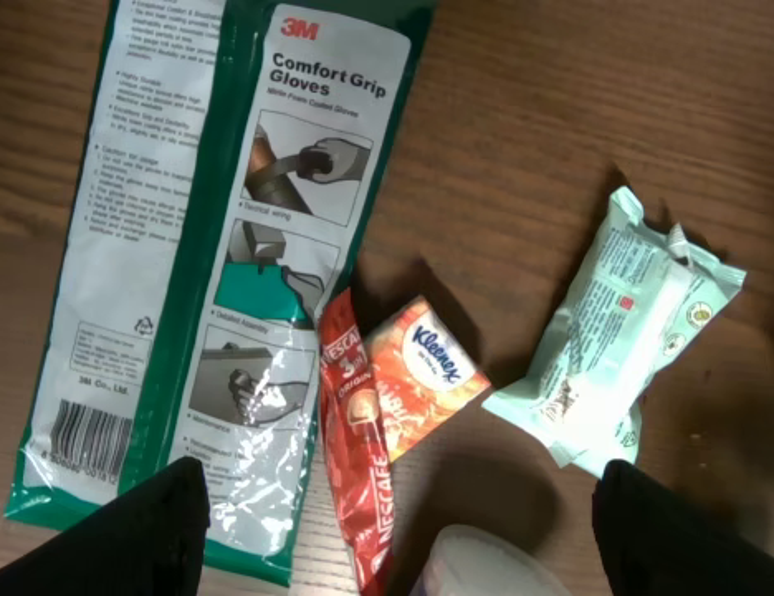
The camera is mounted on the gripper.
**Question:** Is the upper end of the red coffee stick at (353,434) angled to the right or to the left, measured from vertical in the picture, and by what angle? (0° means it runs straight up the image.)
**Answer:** Left by 7°

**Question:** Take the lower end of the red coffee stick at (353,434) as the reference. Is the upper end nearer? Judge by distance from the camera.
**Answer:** Yes

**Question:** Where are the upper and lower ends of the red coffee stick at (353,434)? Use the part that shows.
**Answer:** (335,291) and (374,594)

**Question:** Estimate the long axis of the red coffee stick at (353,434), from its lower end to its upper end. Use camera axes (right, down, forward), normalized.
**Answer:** (-0.09, -0.94, -0.32)

